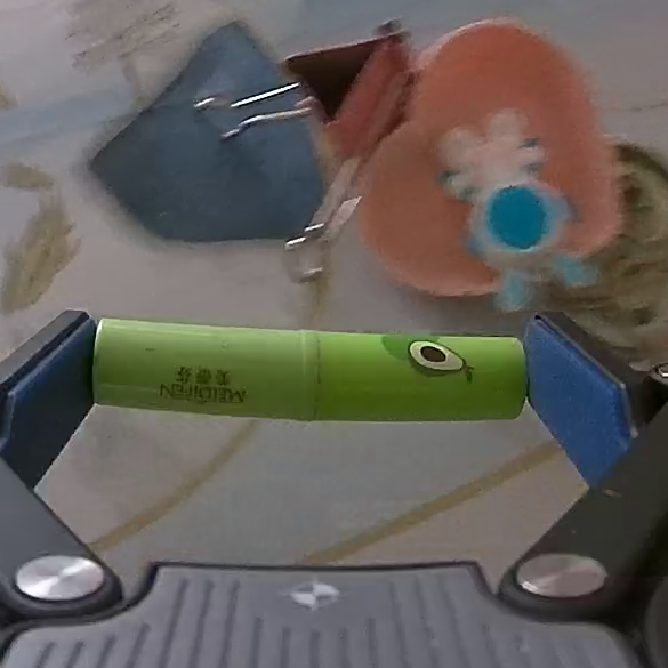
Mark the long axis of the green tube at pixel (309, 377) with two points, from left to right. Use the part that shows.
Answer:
(93, 359) and (525, 383)
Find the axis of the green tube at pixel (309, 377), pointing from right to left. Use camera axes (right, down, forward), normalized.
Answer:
[-1.00, -0.06, -0.08]
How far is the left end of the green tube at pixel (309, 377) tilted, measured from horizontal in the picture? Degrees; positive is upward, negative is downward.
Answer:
3
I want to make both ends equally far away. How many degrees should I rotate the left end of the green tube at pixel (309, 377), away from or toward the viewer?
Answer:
turn it 3° away from the viewer
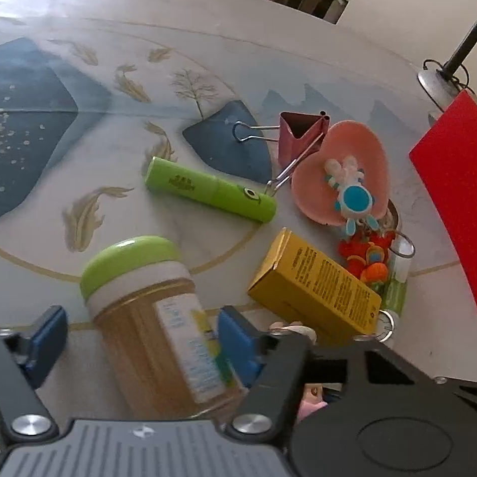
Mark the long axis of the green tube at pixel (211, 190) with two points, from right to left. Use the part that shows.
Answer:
(274, 212) and (147, 169)
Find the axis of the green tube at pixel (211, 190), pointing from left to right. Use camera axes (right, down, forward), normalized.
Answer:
[0.89, 0.28, 0.36]
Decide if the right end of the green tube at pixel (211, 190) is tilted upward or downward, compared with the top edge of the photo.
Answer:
down
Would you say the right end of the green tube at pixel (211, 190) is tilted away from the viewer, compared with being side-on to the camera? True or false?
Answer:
true
